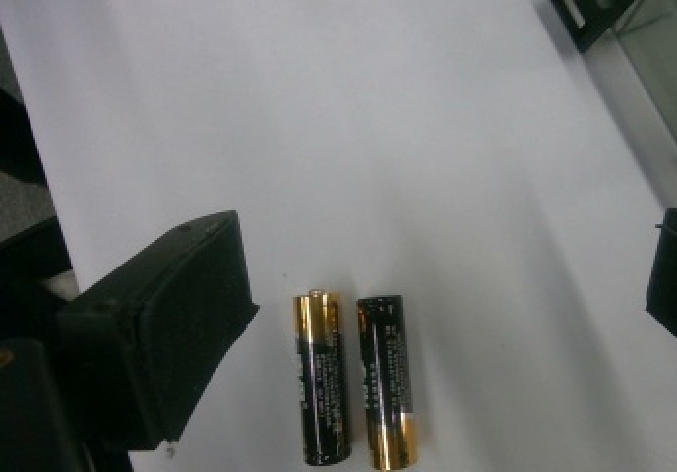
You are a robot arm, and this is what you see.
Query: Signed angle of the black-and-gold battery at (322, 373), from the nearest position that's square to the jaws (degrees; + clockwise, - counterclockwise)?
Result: -7
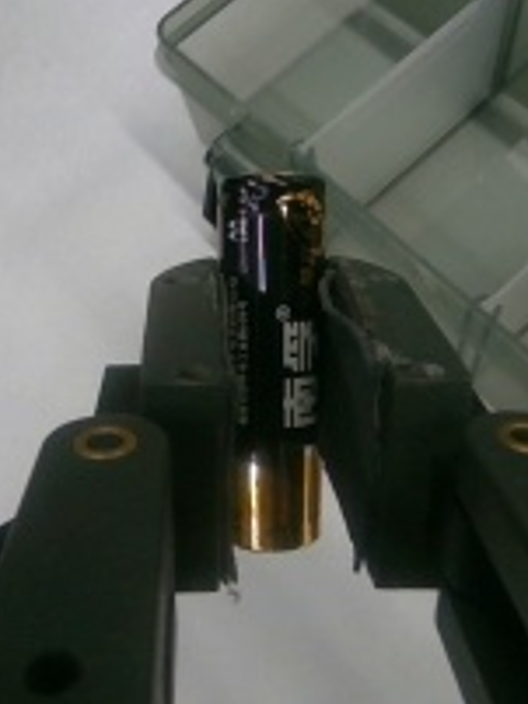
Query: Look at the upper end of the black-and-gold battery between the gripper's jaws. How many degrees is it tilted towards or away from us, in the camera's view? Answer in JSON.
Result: {"direction": "towards", "degrees": 10}
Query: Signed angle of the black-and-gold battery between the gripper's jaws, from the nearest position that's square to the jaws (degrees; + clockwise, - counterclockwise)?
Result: -3
